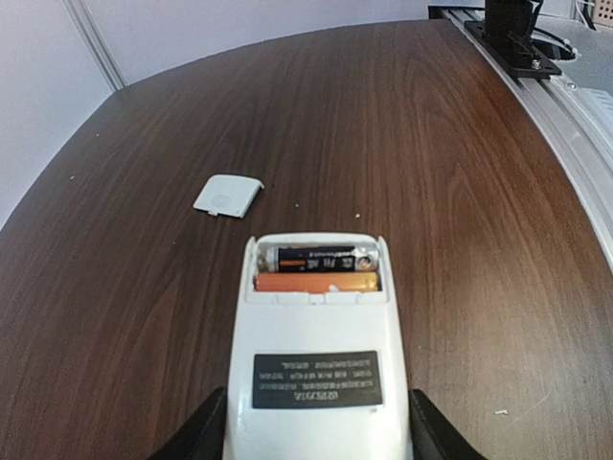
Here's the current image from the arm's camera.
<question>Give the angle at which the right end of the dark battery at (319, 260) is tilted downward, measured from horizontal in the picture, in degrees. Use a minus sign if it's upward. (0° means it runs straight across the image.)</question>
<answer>0</answer>
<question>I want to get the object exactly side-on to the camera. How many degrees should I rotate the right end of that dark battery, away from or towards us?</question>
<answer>Turn it away from us by 1°.</answer>
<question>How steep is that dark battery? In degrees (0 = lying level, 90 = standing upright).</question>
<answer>11°.</answer>
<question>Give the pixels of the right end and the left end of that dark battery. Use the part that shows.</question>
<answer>(378, 259) and (260, 259)</answer>
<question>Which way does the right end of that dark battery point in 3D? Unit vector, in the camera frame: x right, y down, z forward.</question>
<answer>[1.00, -0.01, -0.05]</answer>
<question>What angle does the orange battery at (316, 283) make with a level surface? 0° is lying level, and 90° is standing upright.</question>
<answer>12°.</answer>
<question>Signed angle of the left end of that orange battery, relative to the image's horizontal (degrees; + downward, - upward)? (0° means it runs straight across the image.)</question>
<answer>1</answer>
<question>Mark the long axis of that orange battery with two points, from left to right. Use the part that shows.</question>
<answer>(255, 283) and (377, 281)</answer>
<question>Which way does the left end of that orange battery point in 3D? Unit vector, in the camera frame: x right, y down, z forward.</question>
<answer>[-1.00, 0.02, 0.02]</answer>
